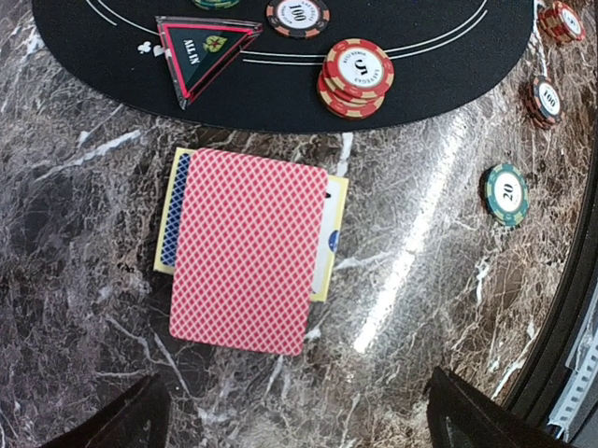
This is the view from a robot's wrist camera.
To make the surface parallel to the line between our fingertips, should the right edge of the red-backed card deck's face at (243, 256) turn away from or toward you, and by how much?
Turn it toward me by 4 degrees.

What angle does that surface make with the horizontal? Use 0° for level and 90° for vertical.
0 degrees.

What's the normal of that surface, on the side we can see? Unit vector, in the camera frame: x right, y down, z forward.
(0.08, 0.00, -1.00)

